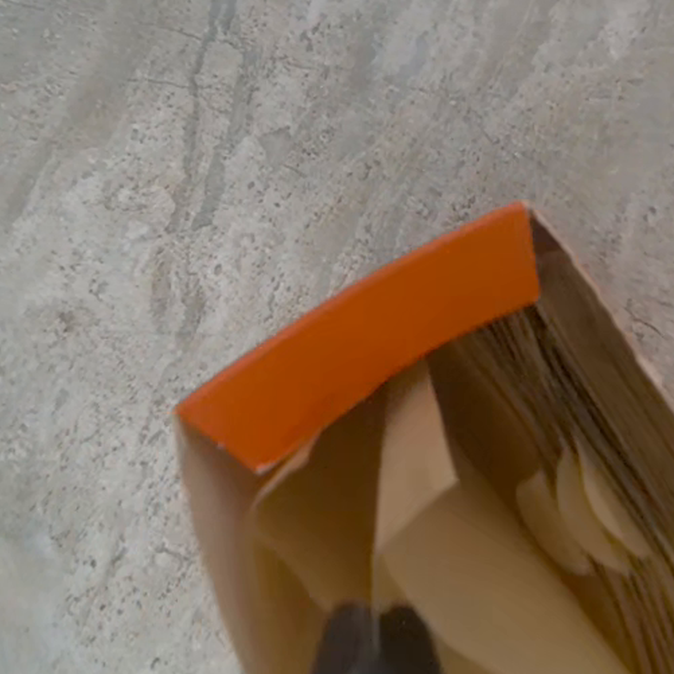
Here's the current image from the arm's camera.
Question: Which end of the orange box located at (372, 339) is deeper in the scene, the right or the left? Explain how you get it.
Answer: Ends: left (194, 449); right (541, 235)
Axis, right to left (right, down, forward): x=-0.85, y=0.48, z=0.23
Result: left

